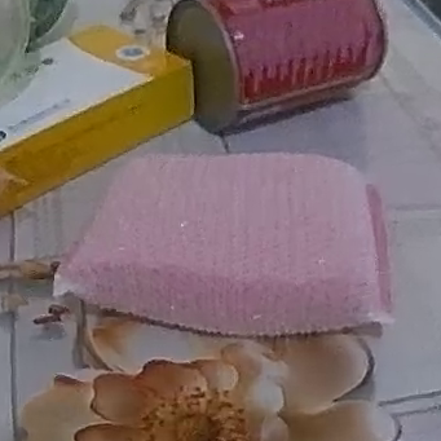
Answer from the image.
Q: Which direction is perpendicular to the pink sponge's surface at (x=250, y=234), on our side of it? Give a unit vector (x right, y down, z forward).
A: x=-0.02, y=-0.78, z=-0.63
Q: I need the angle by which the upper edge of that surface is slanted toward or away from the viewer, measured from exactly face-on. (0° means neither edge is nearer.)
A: 50 degrees away from the viewer
